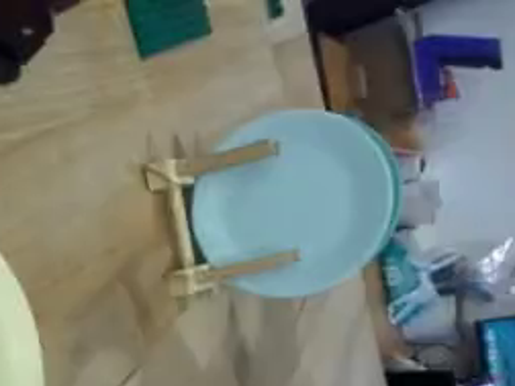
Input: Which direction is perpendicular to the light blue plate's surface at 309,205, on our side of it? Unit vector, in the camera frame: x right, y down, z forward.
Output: (-0.12, -0.06, -0.99)
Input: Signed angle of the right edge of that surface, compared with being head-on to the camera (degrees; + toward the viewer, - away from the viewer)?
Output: 4
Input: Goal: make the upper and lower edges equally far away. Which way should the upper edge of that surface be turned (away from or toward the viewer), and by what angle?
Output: Turn it 2° toward the viewer
